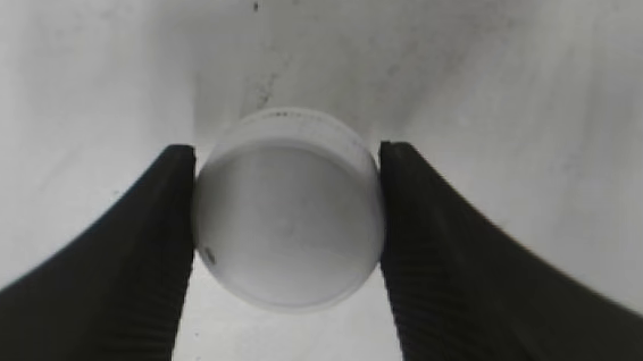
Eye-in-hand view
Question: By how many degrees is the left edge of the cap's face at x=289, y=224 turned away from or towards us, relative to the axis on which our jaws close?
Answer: 6° away

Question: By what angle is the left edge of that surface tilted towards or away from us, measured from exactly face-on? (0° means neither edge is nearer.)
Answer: 5° away

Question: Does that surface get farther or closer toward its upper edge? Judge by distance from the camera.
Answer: closer

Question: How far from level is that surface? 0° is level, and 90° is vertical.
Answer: 9°

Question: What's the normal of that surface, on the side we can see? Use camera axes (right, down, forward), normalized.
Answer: [-0.03, 0.32, -0.95]

